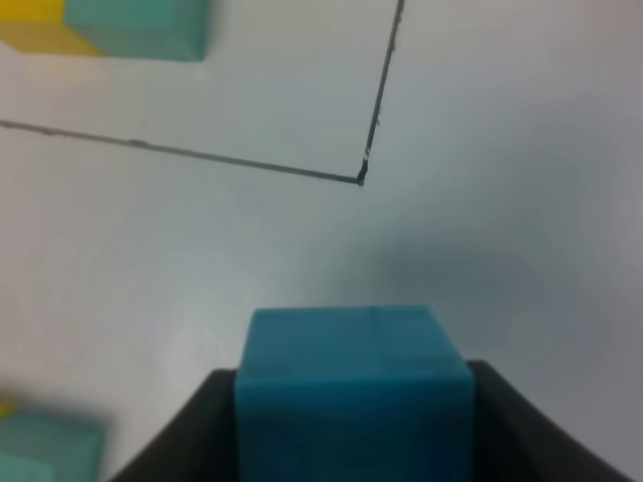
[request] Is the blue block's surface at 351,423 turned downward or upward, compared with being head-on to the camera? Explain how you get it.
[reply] Normal (right, down, forward): (0.08, 0.17, -0.98)
Result: Downward
